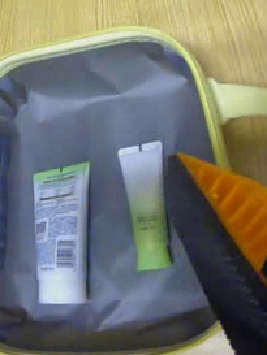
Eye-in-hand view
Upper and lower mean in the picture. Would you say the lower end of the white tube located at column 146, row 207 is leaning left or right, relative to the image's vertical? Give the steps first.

Ends: lower column 155, row 269; upper column 136, row 144
Result: right

